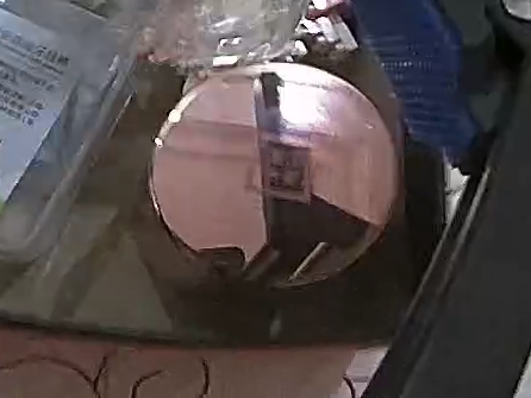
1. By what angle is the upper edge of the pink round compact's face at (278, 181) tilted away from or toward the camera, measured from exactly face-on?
Away by 13°
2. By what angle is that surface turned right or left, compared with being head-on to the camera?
Right by 13°
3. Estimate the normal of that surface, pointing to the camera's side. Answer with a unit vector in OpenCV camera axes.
[0.21, -0.20, -0.96]
